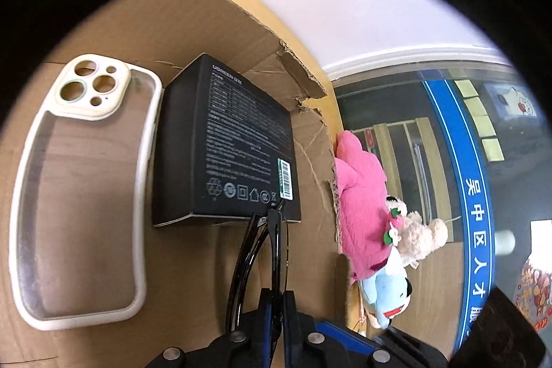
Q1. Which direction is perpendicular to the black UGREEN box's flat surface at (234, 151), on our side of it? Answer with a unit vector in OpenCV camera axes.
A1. x=0.81, y=-0.21, z=-0.54

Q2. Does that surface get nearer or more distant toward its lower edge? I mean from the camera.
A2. Nearer

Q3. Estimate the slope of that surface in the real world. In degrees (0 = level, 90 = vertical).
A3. 0 degrees

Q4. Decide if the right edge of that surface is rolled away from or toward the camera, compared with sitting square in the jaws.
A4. Away from the camera

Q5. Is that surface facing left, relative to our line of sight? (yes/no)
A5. No

